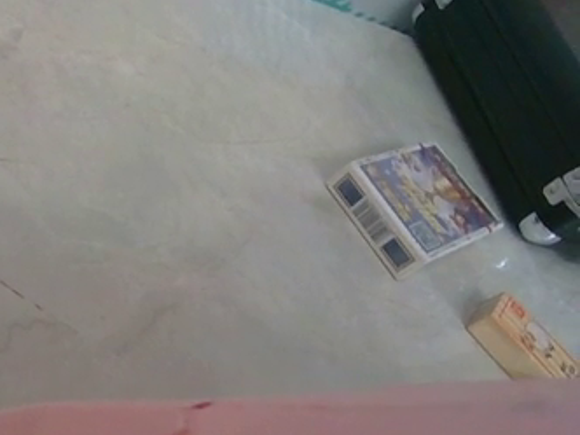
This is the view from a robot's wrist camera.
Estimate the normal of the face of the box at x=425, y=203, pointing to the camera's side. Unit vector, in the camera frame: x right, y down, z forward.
x=0.64, y=-0.57, z=-0.52
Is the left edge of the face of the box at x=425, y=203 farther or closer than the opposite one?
closer
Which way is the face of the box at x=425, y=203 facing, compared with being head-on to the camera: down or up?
up
